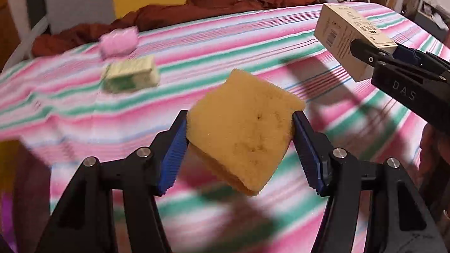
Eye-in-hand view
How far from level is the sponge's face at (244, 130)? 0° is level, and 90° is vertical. 10°
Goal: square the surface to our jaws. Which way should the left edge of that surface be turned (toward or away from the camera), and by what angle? Turn it away from the camera by 4°
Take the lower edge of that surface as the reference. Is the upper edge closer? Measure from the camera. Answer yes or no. No
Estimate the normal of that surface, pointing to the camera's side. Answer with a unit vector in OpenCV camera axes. (0.02, -0.42, -0.91)
